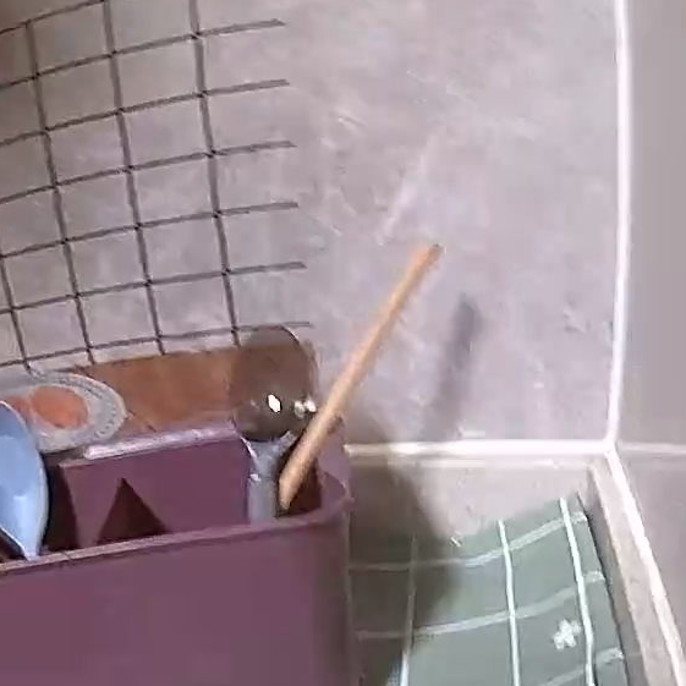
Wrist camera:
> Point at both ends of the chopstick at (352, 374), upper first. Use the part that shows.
(434, 243) and (274, 507)
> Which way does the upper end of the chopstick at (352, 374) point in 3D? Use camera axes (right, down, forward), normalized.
[0.50, -0.84, 0.21]
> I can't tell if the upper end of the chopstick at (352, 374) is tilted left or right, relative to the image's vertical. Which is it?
right
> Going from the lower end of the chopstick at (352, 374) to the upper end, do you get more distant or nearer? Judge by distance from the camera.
more distant
